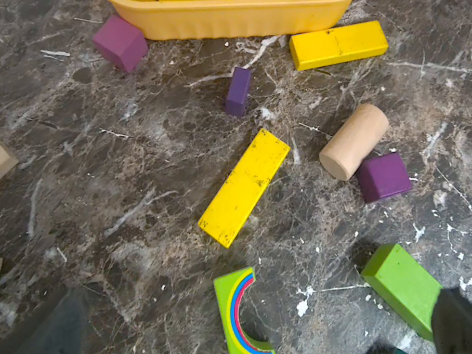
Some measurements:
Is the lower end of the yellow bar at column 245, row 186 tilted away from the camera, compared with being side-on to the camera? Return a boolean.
false

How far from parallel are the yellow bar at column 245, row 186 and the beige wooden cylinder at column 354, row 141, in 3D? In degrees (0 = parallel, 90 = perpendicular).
10 degrees

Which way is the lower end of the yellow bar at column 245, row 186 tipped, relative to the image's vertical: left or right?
left

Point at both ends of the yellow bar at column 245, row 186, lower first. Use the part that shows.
column 213, row 238 and column 275, row 136

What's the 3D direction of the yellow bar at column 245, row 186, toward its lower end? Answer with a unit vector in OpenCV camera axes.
x=-0.55, y=0.82, z=-0.18

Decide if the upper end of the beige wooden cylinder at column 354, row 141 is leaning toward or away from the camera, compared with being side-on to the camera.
away

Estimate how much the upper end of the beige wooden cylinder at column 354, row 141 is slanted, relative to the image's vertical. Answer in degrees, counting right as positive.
38

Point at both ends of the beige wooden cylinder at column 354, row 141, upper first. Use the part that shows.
column 380, row 109 and column 330, row 173

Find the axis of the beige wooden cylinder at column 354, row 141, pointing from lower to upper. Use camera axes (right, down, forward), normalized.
x=0.69, y=-0.71, z=0.14

